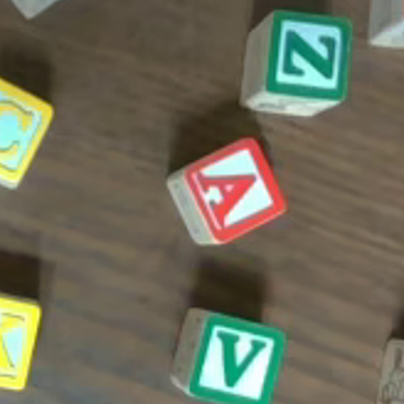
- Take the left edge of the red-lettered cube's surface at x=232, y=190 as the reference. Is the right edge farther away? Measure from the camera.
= Yes.
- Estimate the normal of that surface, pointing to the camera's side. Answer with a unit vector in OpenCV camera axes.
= x=0.23, y=-0.03, z=-0.97
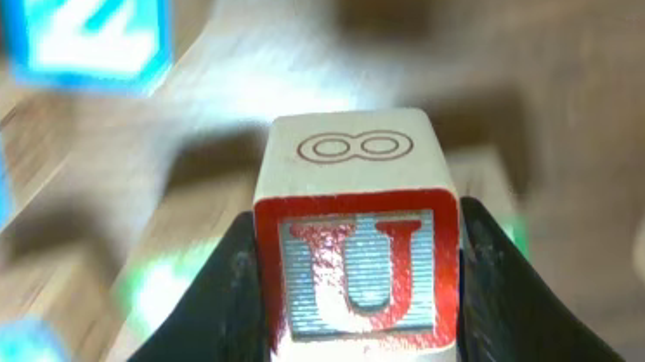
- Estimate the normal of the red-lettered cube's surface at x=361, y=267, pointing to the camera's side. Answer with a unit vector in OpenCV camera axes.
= x=0.00, y=0.41, z=-0.91
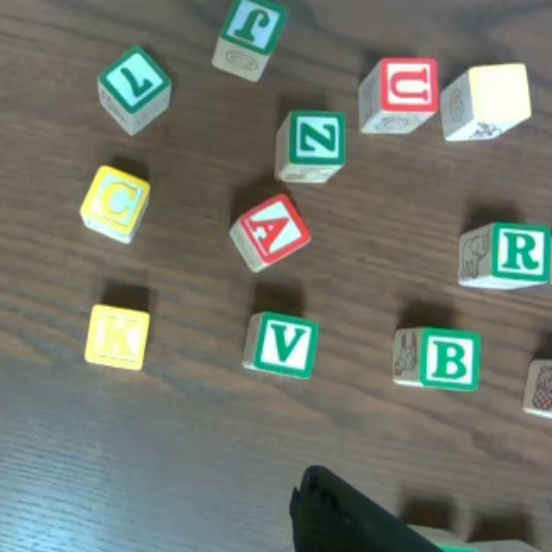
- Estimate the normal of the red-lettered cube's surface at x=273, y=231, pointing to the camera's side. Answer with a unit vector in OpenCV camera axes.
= x=0.23, y=-0.09, z=-0.97
